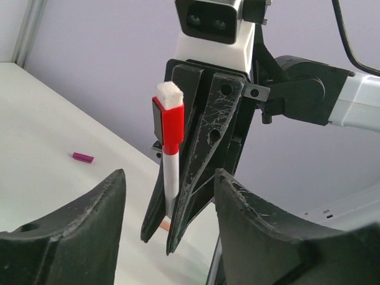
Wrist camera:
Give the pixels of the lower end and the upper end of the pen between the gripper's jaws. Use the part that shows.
172,217 and 169,81
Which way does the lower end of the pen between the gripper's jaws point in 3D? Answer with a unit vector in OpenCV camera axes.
x=-0.04, y=0.71, z=0.71
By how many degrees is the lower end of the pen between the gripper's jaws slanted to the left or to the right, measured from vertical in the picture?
1 deg right
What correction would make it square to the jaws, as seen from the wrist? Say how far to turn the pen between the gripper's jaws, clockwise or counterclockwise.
0 deg
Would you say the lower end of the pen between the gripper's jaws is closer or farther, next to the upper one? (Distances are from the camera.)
Farther
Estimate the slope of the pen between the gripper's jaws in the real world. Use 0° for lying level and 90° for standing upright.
55 deg
